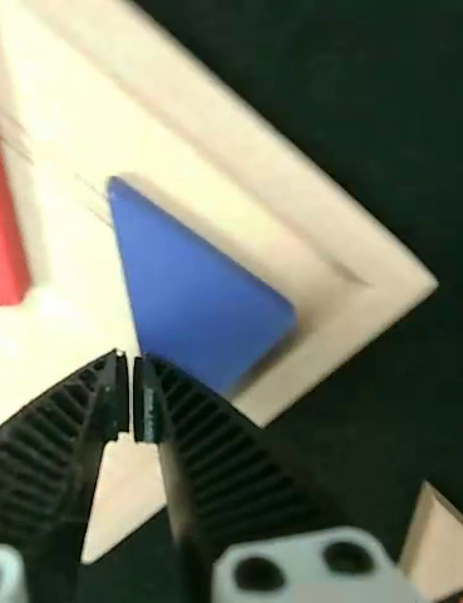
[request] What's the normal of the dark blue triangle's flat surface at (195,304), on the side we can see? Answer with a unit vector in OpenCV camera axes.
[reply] x=0.02, y=0.48, z=-0.88
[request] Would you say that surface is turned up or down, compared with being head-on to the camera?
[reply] Down
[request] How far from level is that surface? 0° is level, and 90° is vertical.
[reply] 2 deg
